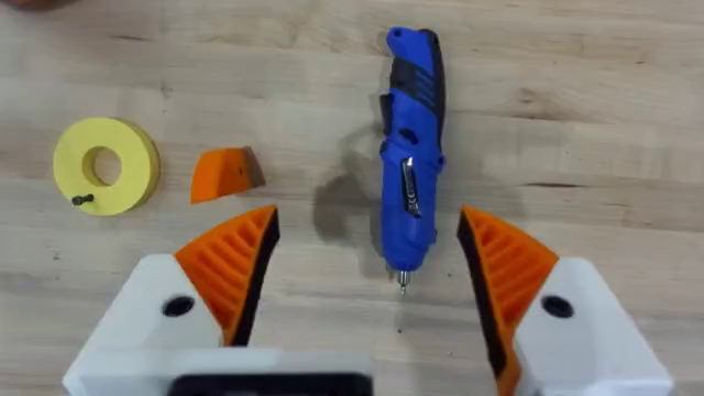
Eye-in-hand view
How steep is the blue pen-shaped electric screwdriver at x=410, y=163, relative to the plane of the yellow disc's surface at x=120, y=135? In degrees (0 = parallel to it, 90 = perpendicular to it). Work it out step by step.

Ends: upper x=418, y=27; lower x=402, y=292
Axis, lower to upper (right, down, forward): x=0.06, y=-1.00, z=-0.05
Other normal: x=-0.04, y=0.11, z=-0.99
Result: 4 deg

